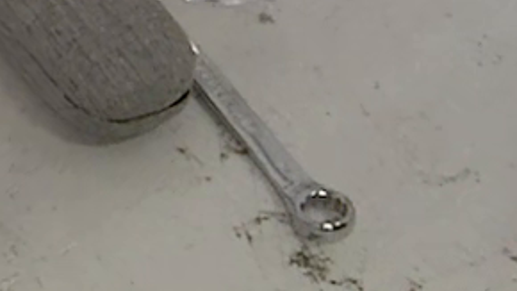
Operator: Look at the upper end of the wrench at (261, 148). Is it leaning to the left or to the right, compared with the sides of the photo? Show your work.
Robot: Ends: upper (188, 60); lower (337, 239)
Result: to the left
